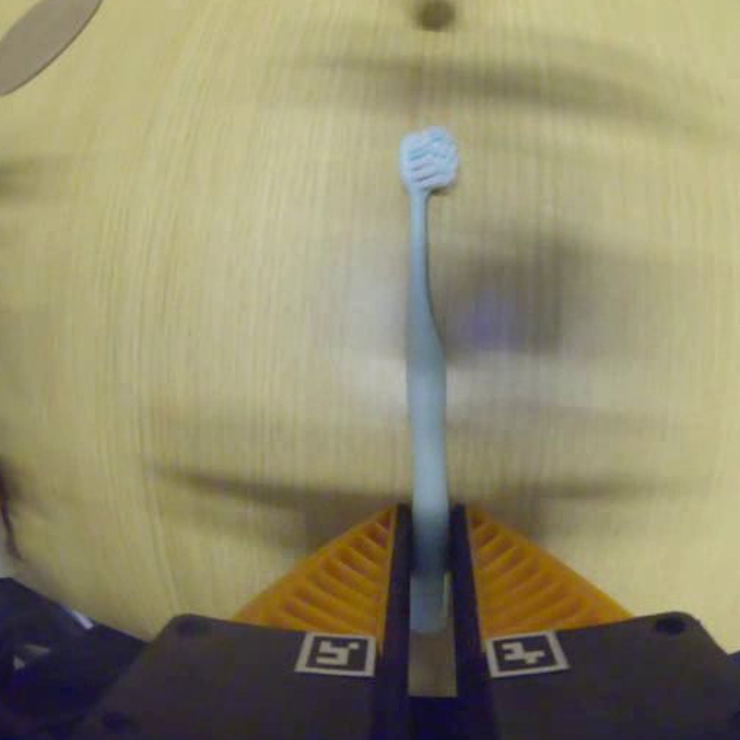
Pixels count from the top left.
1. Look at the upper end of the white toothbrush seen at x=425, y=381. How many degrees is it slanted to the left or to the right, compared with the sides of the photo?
2 degrees to the left
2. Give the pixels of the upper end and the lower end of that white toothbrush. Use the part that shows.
x=418, y=128 and x=432, y=632
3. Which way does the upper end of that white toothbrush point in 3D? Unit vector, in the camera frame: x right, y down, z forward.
[-0.02, -1.00, -0.06]
